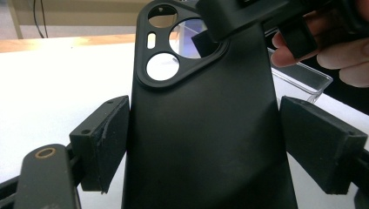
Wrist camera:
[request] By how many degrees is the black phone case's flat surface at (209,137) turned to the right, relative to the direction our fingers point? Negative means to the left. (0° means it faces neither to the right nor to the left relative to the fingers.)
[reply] -2
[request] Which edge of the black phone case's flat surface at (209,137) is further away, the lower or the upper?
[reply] the upper edge
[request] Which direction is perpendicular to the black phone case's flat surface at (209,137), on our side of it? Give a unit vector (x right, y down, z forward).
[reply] x=-0.03, y=-0.33, z=-0.95
